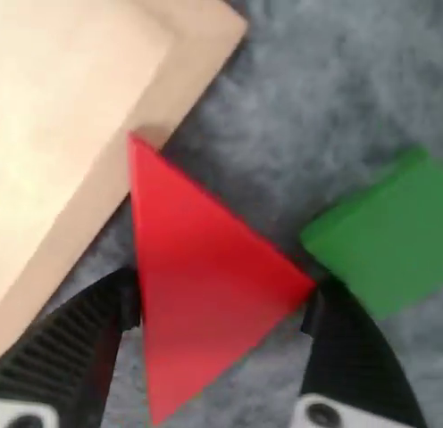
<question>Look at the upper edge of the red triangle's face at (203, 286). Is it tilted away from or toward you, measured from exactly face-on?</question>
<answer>Toward me</answer>
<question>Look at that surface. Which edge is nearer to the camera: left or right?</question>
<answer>The left edge</answer>
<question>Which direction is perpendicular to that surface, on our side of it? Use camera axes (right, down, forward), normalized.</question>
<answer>x=0.26, y=0.48, z=-0.84</answer>
